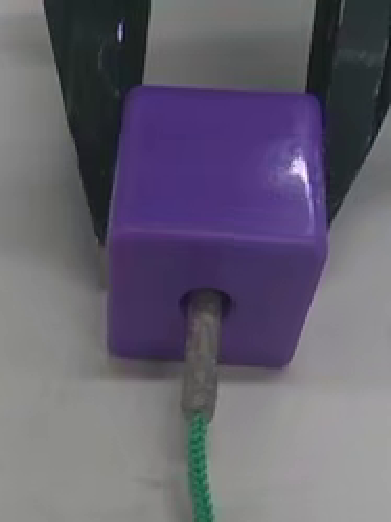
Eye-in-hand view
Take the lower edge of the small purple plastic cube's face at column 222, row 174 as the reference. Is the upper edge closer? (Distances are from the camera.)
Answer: Nope.
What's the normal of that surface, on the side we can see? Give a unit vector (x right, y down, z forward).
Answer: x=0.07, y=-0.65, z=-0.76
